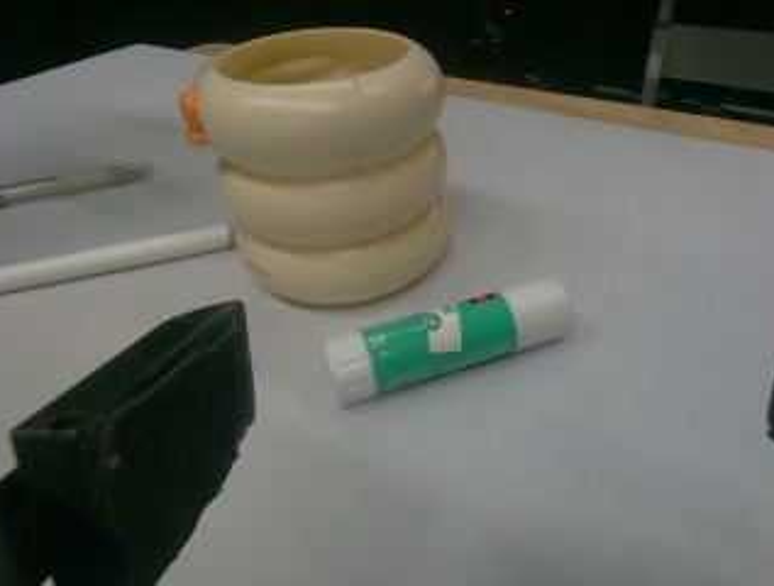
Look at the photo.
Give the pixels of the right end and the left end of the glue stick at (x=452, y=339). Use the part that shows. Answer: (x=570, y=304) and (x=332, y=374)
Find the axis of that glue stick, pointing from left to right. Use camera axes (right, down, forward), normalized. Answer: x=0.96, y=-0.25, z=0.15
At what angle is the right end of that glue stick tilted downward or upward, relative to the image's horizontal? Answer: upward by 16 degrees
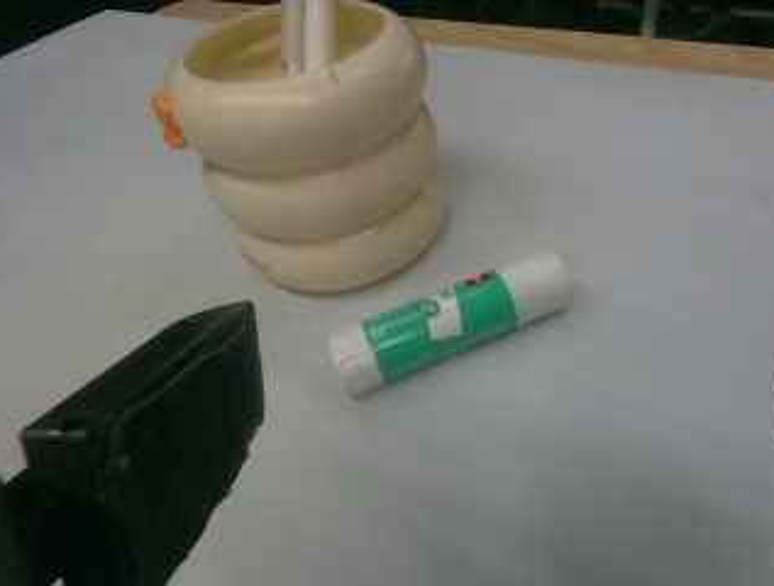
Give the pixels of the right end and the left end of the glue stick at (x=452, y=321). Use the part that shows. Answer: (x=567, y=275) and (x=336, y=368)
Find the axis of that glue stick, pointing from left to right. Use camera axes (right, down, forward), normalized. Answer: x=0.93, y=-0.35, z=0.10
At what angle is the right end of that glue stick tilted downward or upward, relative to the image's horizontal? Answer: upward by 22 degrees
